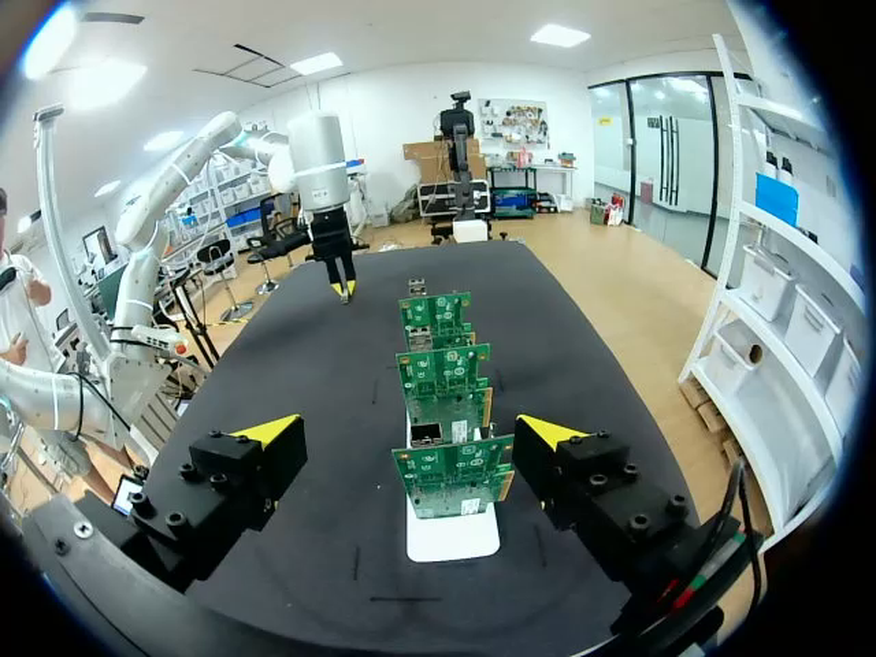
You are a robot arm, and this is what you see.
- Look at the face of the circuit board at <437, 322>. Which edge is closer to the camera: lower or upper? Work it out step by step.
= Normal (right, down, forward): [0.06, 0.59, -0.81]
Result: Upper.
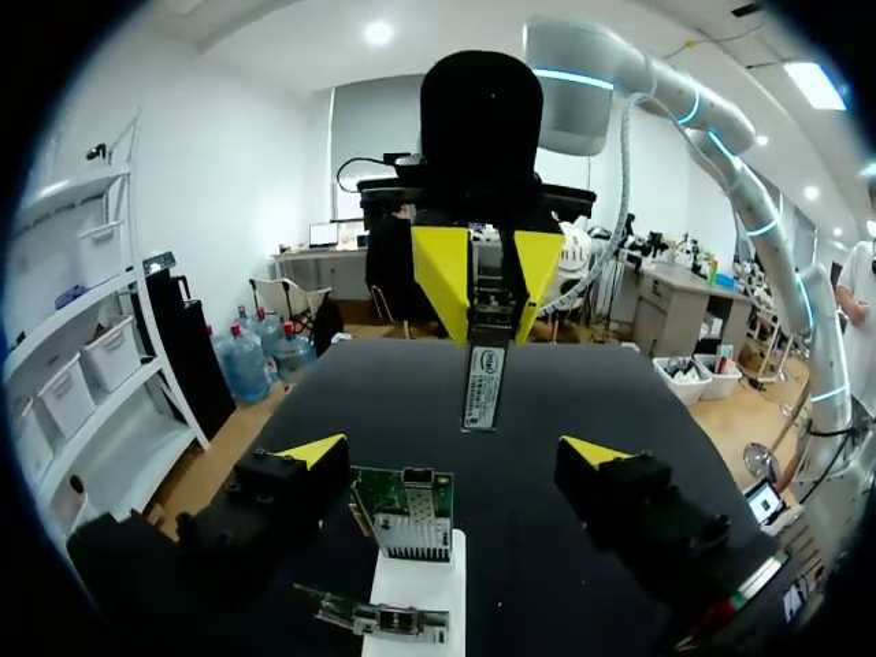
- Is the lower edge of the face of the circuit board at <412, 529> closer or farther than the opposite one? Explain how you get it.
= Normal (right, down, forward): [0.03, 0.38, -0.93]
Result: Farther.
